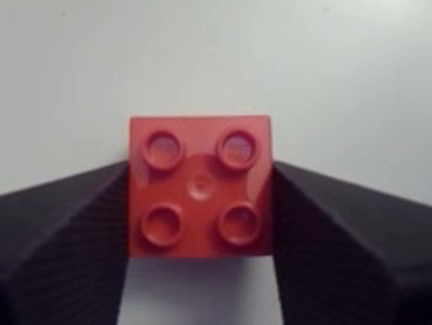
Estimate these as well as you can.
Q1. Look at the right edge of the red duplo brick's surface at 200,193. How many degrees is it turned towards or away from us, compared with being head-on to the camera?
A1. 1° away

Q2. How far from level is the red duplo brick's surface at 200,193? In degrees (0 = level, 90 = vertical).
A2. 3°

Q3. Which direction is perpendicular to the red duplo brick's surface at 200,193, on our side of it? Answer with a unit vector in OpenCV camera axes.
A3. [0.05, -0.01, -1.00]

